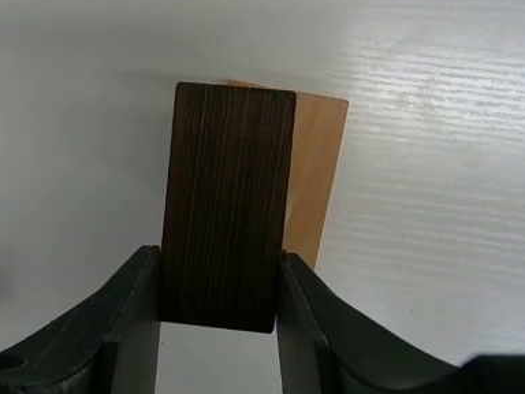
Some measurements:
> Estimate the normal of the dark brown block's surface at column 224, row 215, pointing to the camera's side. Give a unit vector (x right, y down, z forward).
[-0.04, 0.09, -1.00]
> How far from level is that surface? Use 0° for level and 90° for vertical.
7°
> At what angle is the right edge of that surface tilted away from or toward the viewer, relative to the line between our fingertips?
7° toward the viewer
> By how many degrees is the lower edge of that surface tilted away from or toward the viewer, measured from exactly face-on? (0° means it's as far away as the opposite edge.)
7° away from the viewer
